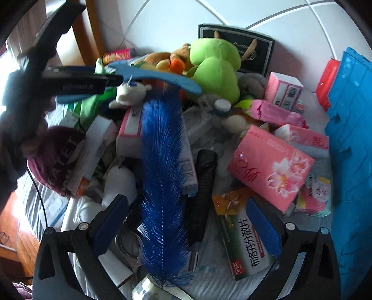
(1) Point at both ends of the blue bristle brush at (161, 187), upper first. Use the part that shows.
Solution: (162, 86) and (168, 286)
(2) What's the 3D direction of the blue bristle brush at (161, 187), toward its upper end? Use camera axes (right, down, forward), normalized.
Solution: [-0.06, -0.93, 0.37]
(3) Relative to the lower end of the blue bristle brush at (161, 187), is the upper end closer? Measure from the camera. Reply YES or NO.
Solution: NO
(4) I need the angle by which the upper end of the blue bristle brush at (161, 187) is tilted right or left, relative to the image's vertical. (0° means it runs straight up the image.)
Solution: Left by 2 degrees
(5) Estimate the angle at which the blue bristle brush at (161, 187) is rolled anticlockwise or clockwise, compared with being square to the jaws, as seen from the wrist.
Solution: Anticlockwise by 4 degrees
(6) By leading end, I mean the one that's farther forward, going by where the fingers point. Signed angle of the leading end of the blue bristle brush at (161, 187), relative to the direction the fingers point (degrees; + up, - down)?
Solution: 55
